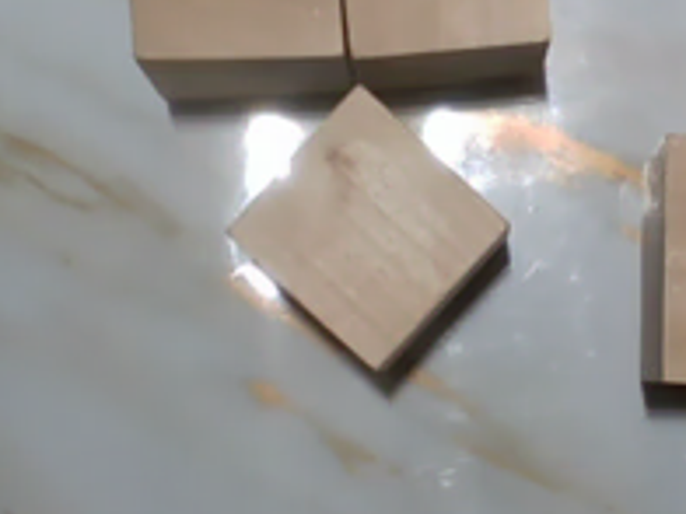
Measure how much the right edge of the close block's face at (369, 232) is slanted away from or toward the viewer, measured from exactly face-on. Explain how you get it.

Normal (right, down, forward): x=-0.12, y=-0.03, z=-0.99
Result: 6° toward

